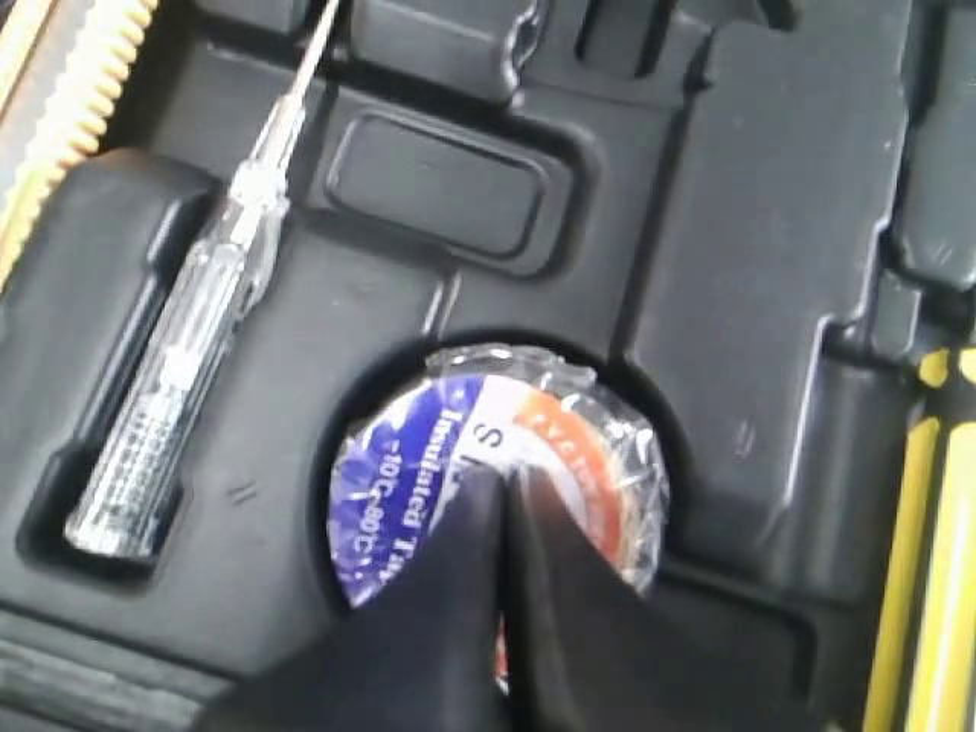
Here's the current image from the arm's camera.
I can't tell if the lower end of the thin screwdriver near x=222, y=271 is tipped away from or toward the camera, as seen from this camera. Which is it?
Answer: Toward.
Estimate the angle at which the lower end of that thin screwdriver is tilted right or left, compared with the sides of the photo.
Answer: 24° left.
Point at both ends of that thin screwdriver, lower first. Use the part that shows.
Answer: x=97, y=555 and x=340, y=0
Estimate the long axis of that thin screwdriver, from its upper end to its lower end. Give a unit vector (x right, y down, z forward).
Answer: x=-0.29, y=0.93, z=-0.24
